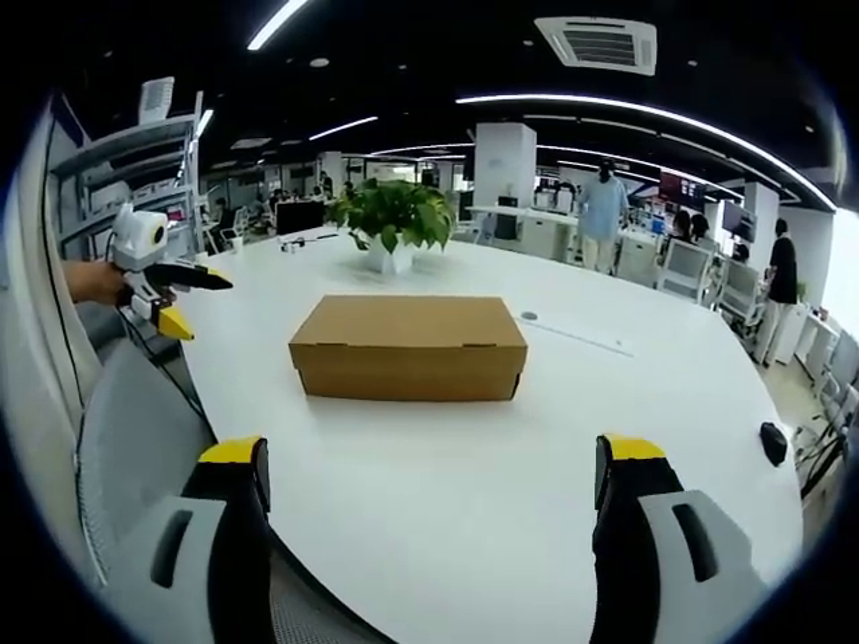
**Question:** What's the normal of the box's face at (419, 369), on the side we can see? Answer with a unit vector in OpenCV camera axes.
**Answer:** x=0.00, y=0.51, z=-0.86

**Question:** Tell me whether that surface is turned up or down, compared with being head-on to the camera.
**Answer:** Down

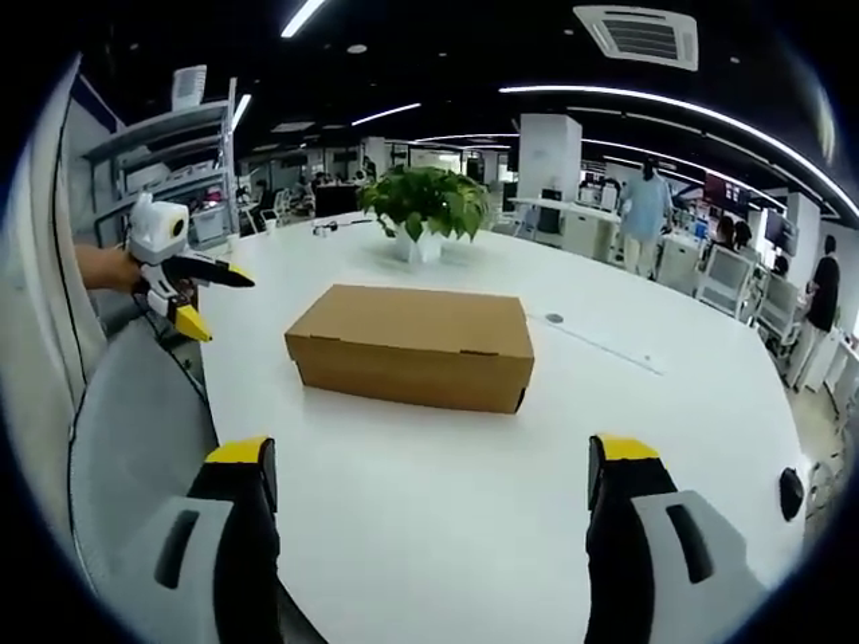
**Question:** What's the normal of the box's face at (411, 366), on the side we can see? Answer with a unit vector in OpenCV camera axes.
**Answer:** x=-0.16, y=0.54, z=-0.83

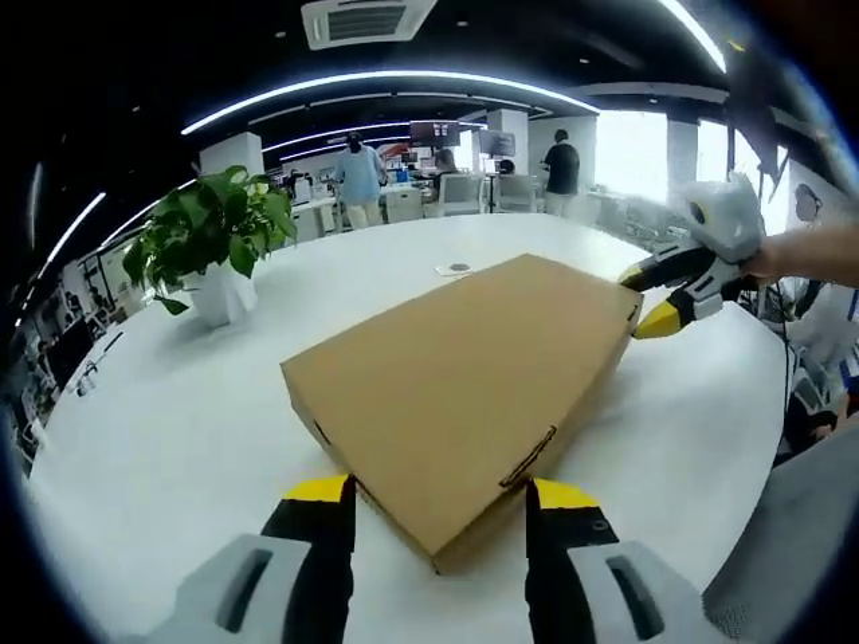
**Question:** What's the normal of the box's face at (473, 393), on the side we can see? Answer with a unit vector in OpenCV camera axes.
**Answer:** x=-0.05, y=-0.85, z=-0.53

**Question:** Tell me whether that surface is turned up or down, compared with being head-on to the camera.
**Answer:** Up

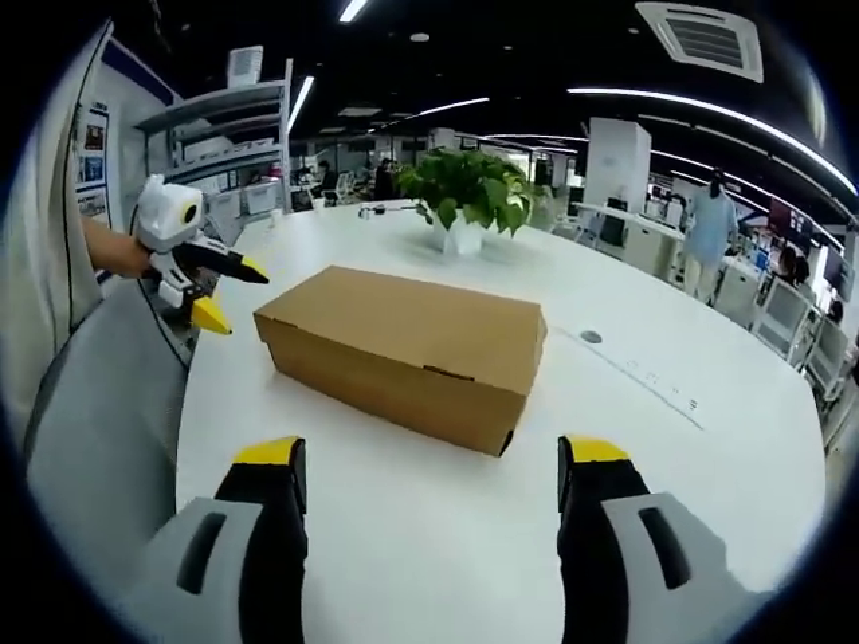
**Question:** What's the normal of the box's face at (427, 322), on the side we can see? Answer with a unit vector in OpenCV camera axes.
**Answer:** x=0.01, y=-0.85, z=-0.52

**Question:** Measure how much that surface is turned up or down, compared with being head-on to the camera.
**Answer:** 59° up

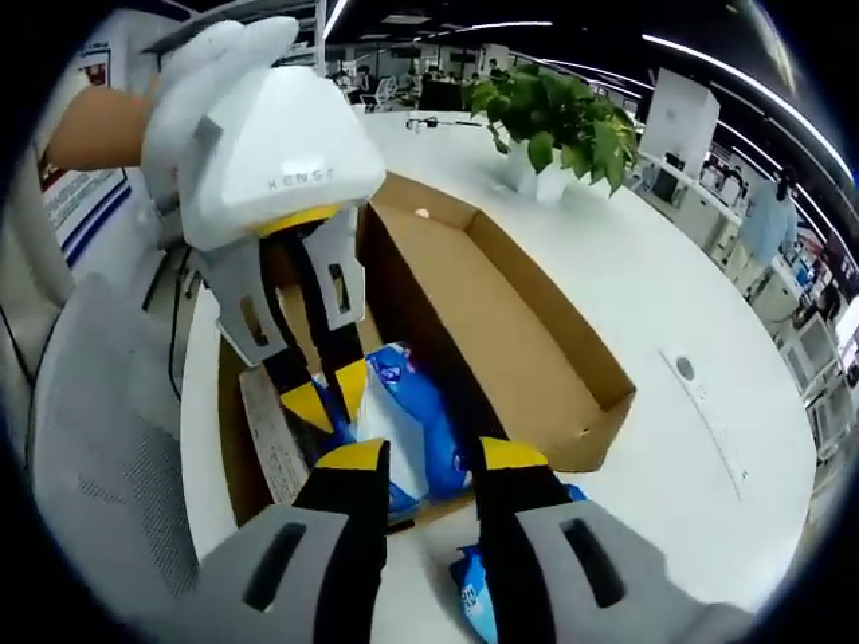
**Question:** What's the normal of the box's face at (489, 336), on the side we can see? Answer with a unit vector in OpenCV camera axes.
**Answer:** x=0.49, y=-0.68, z=-0.54

